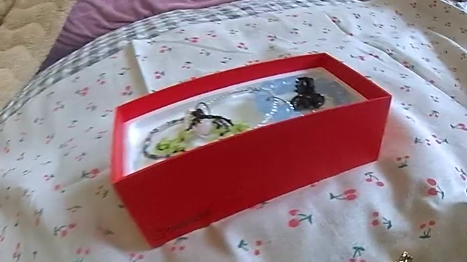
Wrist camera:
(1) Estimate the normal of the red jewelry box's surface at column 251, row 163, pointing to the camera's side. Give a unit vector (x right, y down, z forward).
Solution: [0.29, 0.47, -0.83]
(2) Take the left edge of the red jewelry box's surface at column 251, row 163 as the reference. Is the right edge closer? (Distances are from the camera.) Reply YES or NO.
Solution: NO
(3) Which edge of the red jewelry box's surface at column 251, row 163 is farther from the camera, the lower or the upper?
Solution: The lower edge.
